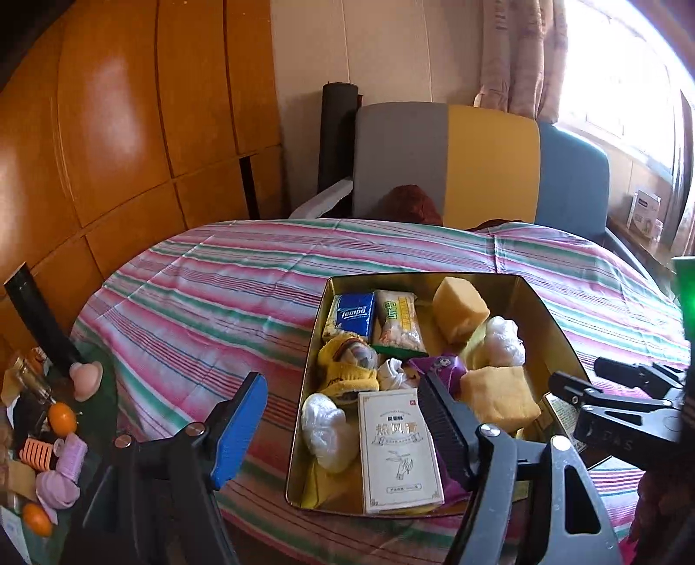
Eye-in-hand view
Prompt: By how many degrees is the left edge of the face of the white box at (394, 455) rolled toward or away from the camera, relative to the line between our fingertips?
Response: Away by 3°

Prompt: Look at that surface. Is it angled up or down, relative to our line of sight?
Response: Up

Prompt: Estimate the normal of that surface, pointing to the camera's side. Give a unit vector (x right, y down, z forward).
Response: x=-0.03, y=-0.84, z=-0.55

